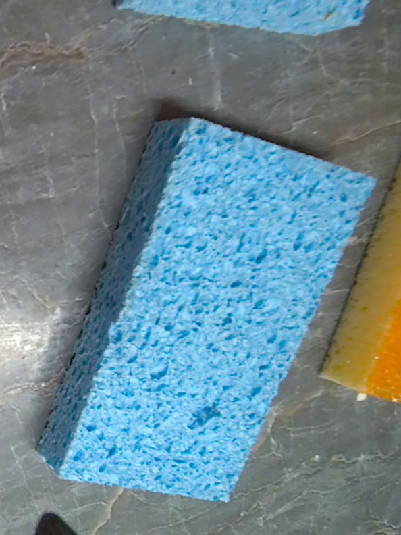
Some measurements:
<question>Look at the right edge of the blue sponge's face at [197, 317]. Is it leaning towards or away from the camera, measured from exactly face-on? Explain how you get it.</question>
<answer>Normal (right, down, forward): [0.69, 0.24, -0.69]
Result: Away from the camera</answer>
